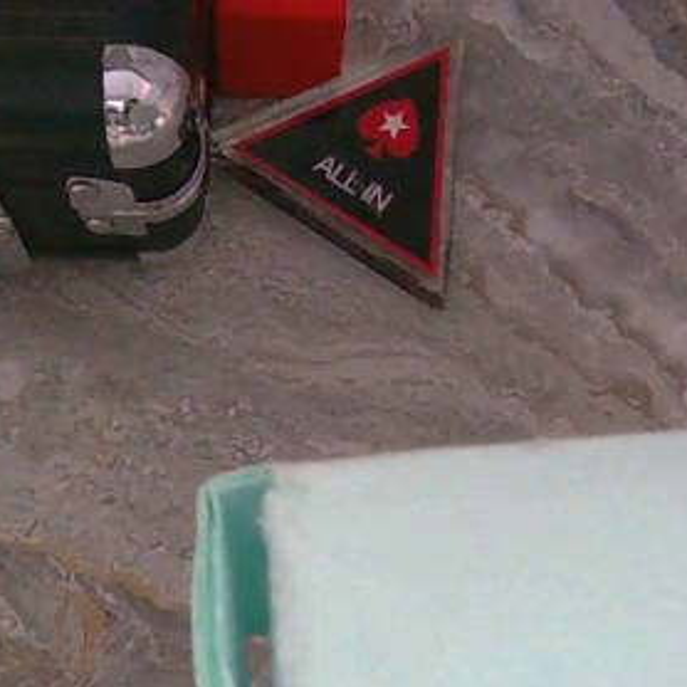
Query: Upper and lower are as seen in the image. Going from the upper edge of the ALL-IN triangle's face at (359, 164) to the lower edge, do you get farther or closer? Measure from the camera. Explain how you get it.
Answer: Normal (right, down, forward): x=0.07, y=-0.35, z=-0.93
Result: closer
